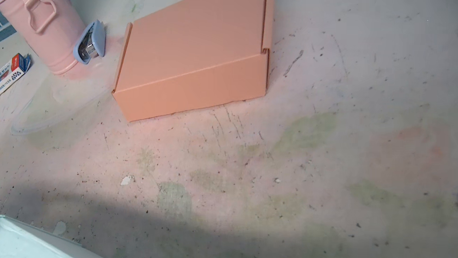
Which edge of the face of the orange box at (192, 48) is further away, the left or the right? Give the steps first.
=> Normal (right, down, forward): [-0.14, -0.61, -0.78]
Result: the left edge
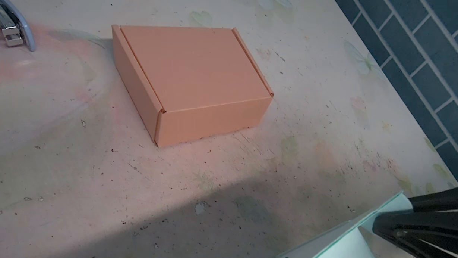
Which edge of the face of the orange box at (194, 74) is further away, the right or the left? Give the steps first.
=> Normal (right, down, forward): [0.38, -0.65, -0.66]
Result: the right edge
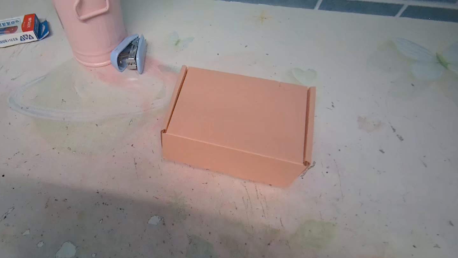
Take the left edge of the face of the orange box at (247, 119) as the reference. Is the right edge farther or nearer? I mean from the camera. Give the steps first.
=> Normal (right, down, forward): [0.21, -0.64, -0.74]
Result: farther
